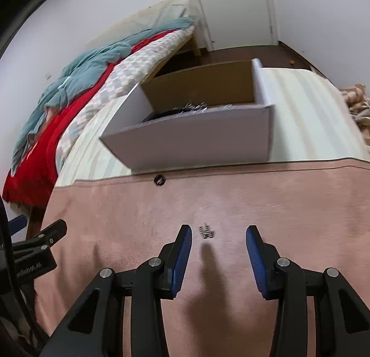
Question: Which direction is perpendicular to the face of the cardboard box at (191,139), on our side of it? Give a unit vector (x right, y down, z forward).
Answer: x=-0.16, y=0.85, z=-0.50

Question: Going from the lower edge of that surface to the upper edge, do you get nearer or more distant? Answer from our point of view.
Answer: nearer

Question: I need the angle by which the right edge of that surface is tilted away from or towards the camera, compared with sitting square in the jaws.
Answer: 4 degrees towards

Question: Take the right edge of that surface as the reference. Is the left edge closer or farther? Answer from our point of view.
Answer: farther

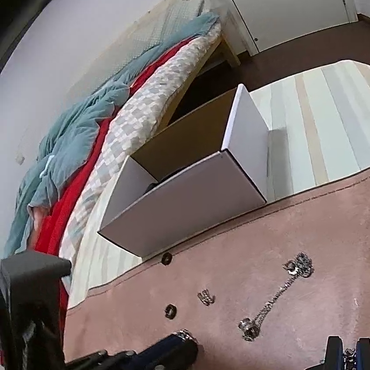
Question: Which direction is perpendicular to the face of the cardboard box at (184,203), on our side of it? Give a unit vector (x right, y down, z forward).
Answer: x=-0.16, y=0.70, z=-0.70

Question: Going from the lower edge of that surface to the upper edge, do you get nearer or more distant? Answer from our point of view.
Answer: nearer

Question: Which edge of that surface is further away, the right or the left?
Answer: left

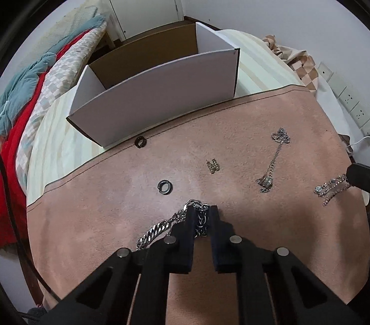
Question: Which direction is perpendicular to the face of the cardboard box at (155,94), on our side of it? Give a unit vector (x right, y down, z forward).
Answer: x=0.30, y=0.85, z=-0.42

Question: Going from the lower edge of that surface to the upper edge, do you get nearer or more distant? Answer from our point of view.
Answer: nearer

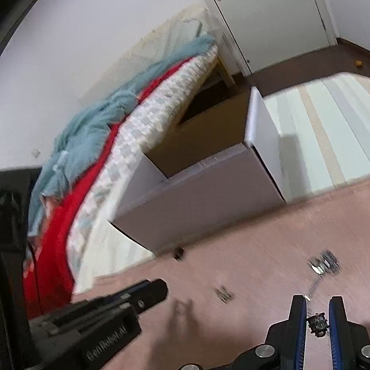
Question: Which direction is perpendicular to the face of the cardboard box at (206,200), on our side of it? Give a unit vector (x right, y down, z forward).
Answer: x=-0.19, y=0.66, z=-0.72

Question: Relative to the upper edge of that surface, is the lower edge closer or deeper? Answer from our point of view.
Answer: deeper

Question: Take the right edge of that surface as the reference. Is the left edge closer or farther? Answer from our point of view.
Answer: farther

